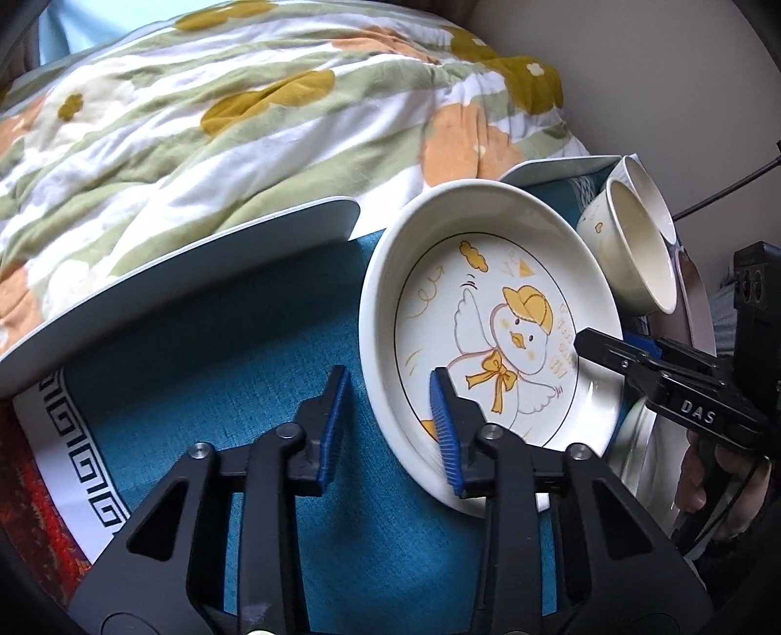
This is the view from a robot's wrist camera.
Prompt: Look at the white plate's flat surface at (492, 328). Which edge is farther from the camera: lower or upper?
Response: upper

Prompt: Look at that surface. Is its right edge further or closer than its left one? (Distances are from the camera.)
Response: further

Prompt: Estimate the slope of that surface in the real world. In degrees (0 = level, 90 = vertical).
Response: 3°

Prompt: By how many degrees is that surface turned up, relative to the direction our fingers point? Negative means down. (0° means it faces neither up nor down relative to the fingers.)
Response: 33

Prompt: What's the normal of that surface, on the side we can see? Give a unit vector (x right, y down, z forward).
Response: x=0.29, y=-0.23, z=-0.93

